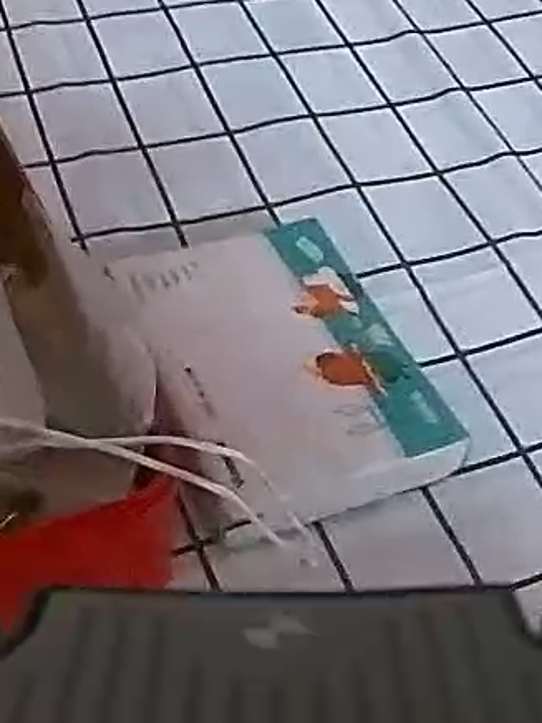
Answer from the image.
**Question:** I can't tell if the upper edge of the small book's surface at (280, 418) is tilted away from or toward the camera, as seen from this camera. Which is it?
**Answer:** Away.

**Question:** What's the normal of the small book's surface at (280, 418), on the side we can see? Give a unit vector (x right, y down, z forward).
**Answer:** x=0.09, y=-0.65, z=-0.76

